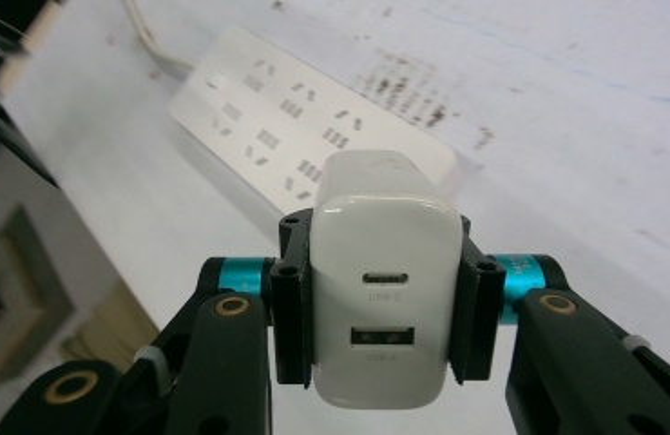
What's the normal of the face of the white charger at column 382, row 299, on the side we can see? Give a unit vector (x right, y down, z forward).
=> [0.00, 0.29, -0.96]
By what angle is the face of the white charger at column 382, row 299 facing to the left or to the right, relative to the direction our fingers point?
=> 1 degree to the left
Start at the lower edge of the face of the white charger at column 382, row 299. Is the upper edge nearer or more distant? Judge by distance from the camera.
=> nearer
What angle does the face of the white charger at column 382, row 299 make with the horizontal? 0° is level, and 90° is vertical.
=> 39 degrees
